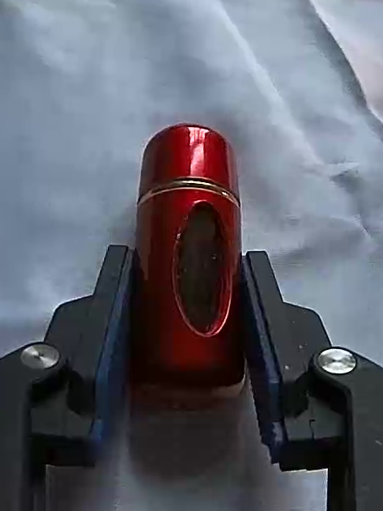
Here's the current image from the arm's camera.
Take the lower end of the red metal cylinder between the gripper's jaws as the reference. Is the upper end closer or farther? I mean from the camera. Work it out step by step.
Ends: upper x=192, y=124; lower x=181, y=396
Axis, lower to upper (right, down, forward): [0.03, -0.93, 0.36]
Result: Farther

